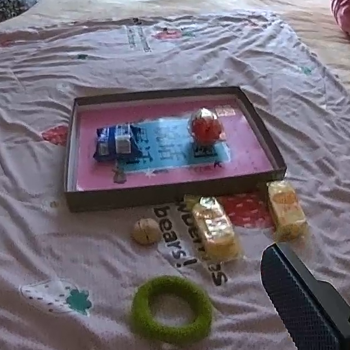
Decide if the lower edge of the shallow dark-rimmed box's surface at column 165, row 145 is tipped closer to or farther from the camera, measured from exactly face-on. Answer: closer to the camera
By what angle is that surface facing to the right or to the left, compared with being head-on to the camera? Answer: to the right by 1 deg
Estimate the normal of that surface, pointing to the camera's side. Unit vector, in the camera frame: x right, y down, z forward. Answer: [0.03, -0.70, -0.71]
